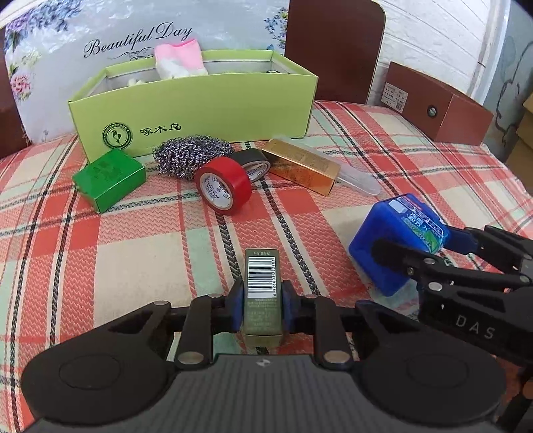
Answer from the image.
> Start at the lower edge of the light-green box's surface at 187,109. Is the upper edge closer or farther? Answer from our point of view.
closer
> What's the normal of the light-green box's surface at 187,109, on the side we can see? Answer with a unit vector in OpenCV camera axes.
(0.29, 0.75, -0.59)
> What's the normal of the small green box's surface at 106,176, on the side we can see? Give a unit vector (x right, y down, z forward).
(0.13, -0.65, -0.75)
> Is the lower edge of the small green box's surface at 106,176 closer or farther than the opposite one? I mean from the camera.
closer
